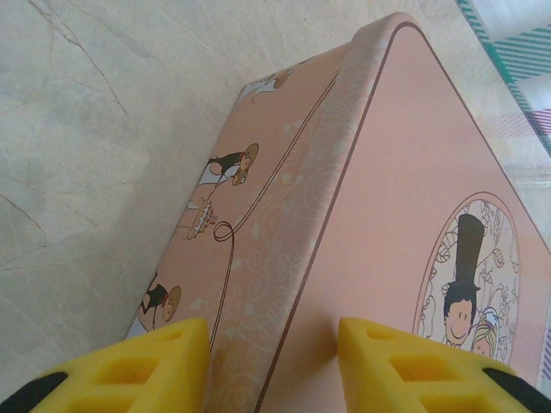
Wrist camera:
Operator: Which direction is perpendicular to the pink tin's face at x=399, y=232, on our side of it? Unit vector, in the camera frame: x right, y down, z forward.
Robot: [0.62, 0.03, -0.78]
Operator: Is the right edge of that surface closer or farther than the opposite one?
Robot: Farther.
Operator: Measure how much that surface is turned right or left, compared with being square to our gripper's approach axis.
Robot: Right by 40°.
